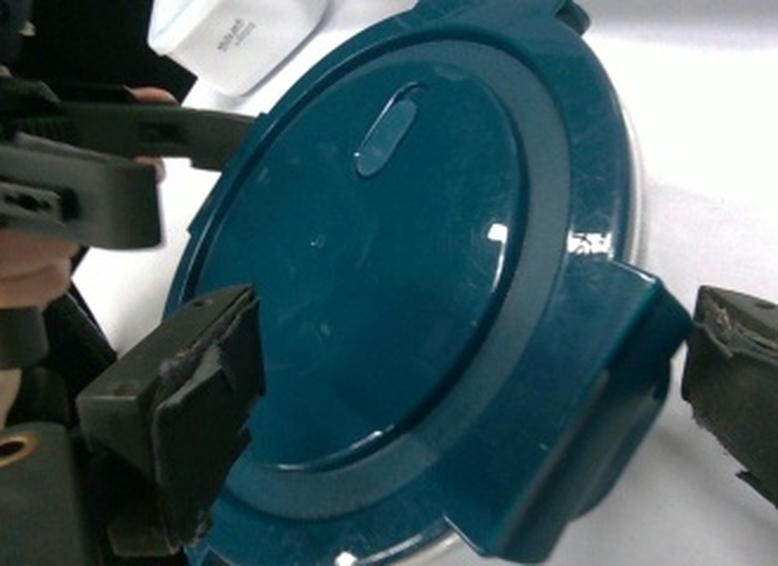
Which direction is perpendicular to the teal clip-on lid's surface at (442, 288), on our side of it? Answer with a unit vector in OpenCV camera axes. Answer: (-0.63, -0.34, -0.70)
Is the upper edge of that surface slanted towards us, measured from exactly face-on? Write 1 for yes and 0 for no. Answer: 0
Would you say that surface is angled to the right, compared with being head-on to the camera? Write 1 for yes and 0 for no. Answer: 0
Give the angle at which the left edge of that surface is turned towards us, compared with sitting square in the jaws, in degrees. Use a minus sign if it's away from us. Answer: -35
